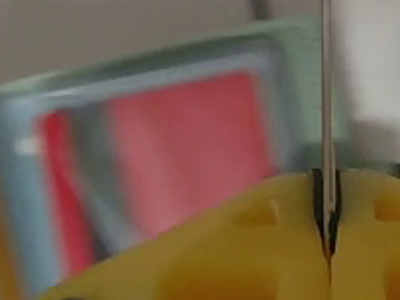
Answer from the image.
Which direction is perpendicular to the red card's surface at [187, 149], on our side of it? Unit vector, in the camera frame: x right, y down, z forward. x=-0.07, y=0.07, z=-0.99
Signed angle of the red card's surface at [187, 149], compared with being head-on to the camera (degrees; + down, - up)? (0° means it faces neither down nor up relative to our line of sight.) 4
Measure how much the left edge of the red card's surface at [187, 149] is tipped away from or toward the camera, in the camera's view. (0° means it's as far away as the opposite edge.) 5° away.
